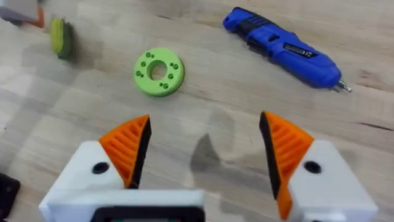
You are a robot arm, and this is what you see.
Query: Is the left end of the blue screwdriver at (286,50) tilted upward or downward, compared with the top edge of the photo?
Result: Up
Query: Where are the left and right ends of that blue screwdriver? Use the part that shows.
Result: (228,12) and (349,93)
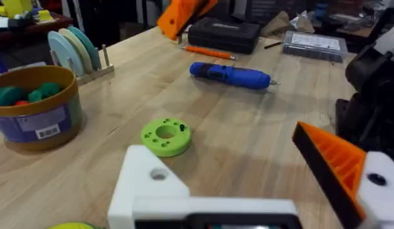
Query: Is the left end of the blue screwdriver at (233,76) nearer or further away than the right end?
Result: Further away
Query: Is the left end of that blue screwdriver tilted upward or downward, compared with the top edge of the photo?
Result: Up
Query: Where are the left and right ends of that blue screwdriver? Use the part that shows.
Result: (189,67) and (279,84)
